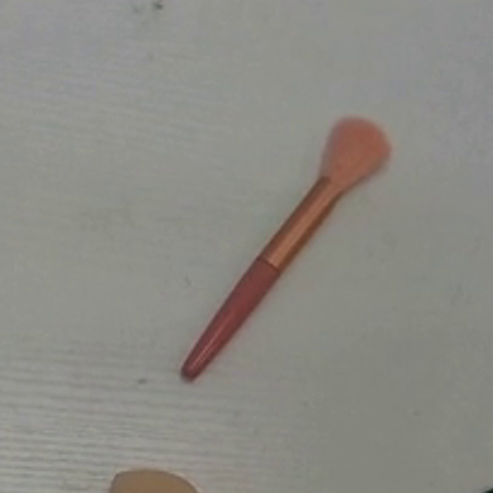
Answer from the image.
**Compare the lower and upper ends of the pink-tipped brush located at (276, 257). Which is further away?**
upper

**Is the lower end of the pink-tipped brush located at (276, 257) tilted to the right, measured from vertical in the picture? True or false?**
false

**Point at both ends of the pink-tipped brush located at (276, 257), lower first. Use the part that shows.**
(184, 378) and (377, 125)

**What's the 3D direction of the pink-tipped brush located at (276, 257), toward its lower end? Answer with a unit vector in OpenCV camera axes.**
x=-0.57, y=0.73, z=-0.38

